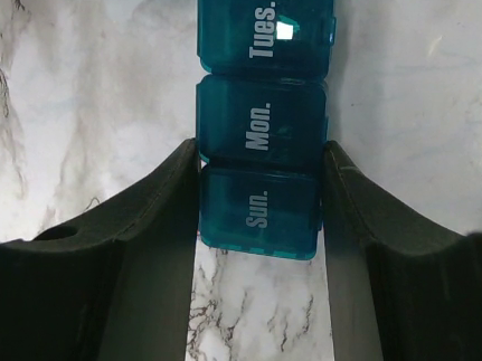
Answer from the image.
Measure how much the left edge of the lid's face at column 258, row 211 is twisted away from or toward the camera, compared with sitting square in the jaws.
9 deg away from the camera

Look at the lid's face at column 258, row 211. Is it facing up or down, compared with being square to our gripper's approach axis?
up

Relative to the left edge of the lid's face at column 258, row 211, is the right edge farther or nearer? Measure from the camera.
nearer

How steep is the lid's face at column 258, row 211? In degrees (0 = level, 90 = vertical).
4 deg

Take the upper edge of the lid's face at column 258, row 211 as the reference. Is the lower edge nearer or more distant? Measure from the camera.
more distant

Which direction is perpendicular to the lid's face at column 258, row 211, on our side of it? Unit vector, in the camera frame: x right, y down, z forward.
[-0.25, 0.38, -0.89]

